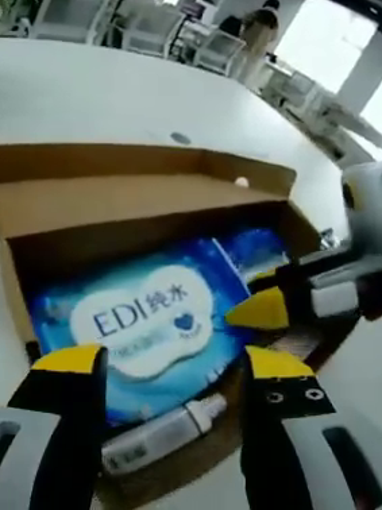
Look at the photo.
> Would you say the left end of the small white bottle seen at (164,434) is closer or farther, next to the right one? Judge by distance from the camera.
closer
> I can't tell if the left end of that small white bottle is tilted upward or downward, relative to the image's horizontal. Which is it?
downward
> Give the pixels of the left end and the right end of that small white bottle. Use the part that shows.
(99,461) and (227,400)
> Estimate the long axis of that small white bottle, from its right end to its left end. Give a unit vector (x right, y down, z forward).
(-0.76, 0.13, -0.63)
